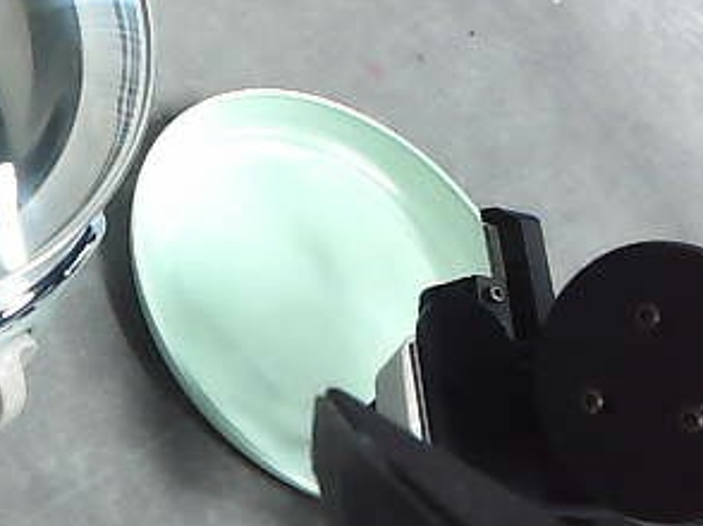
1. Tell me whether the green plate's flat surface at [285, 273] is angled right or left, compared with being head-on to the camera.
right
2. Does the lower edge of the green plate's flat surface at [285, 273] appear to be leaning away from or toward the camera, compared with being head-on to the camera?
toward the camera
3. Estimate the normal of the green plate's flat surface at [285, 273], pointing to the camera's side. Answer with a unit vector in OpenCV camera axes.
[0.56, -0.46, -0.69]
